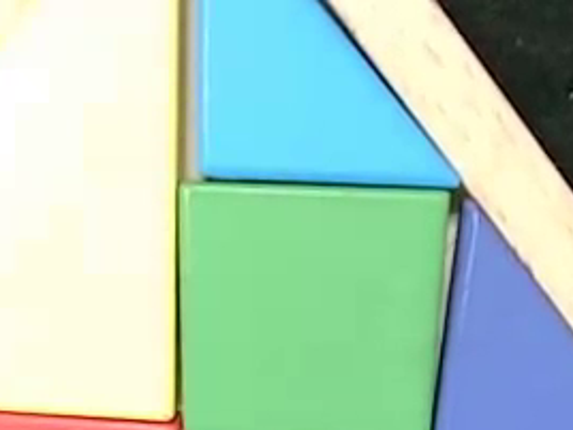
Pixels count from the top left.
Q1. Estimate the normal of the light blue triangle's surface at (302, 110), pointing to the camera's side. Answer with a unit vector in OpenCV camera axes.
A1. x=-0.08, y=0.08, z=-0.99

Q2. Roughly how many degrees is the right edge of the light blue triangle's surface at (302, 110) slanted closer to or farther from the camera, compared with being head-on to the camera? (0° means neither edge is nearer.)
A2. 4° closer to the camera

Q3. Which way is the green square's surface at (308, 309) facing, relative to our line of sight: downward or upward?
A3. Downward

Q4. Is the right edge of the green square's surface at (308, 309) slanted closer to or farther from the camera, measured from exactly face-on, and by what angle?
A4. 4° closer to the camera

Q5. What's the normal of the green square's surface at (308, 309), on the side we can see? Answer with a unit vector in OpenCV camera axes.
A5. x=-0.10, y=0.08, z=-0.99

